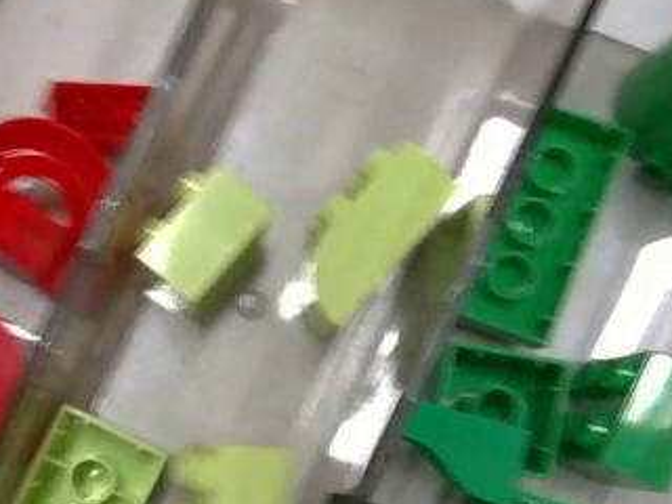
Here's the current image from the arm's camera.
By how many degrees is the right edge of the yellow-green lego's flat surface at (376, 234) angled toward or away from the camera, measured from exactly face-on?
11 degrees away

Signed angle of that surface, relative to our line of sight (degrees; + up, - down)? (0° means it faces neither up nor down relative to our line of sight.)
13

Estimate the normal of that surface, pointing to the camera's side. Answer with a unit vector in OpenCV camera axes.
x=0.14, y=-0.20, z=-0.97

